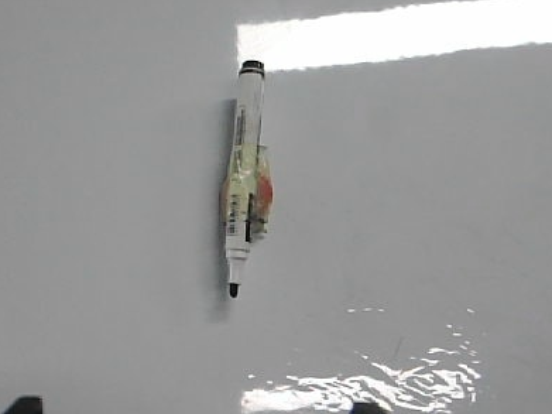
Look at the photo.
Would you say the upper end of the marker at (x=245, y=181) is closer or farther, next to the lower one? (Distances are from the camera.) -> Farther
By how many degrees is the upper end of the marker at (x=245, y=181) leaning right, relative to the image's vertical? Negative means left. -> 4
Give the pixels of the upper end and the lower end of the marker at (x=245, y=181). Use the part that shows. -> (x=253, y=61) and (x=237, y=297)
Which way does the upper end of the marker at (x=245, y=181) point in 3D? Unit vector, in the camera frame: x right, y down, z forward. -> (0.05, -0.97, 0.25)
